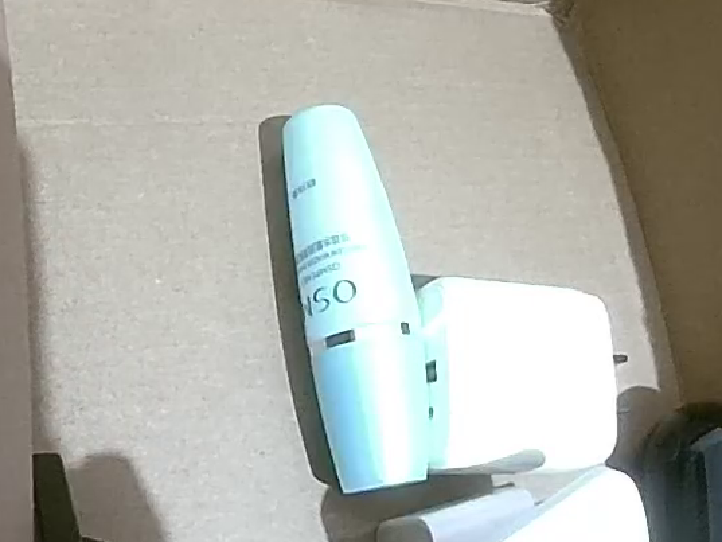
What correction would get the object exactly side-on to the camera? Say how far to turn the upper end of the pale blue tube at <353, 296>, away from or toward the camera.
Turn it toward the camera by 16 deg.
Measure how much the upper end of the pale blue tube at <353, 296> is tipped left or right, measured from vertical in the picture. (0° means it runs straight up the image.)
Left by 10 deg.
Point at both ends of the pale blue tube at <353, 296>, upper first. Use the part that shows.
<313, 107> and <380, 488>
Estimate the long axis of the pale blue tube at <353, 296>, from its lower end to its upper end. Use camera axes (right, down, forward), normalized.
(-0.19, -0.94, 0.29)
